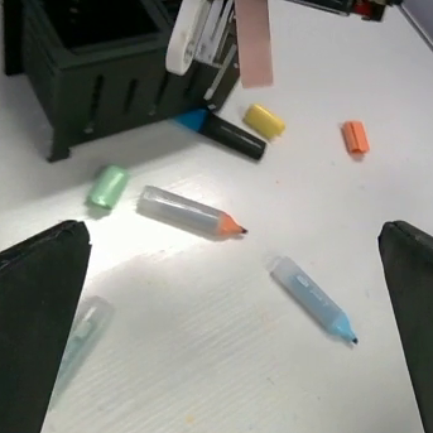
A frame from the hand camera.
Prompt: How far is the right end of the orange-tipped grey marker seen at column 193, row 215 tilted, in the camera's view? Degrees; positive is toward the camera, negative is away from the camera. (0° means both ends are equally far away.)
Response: -6

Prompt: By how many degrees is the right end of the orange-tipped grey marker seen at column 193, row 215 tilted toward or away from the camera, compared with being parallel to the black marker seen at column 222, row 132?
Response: 2 degrees toward

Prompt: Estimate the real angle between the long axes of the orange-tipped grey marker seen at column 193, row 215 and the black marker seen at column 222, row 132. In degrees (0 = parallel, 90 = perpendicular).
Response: 6 degrees

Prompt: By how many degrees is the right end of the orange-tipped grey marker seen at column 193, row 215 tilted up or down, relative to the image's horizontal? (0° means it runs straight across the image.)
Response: 19 degrees down

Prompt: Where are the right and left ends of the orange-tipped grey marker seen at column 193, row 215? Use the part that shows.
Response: column 246, row 233 and column 140, row 197

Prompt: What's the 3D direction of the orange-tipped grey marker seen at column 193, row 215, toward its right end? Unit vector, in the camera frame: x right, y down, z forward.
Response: x=0.94, y=0.32, z=0.15

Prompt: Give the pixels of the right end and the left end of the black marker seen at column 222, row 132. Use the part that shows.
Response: column 264, row 152 and column 179, row 111

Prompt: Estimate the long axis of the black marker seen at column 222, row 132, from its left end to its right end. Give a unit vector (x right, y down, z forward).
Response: x=0.89, y=0.41, z=0.19

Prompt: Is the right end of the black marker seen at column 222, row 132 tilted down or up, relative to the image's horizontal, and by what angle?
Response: 26 degrees down

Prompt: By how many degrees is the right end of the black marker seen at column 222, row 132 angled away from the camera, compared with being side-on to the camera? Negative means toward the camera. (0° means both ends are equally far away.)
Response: 7

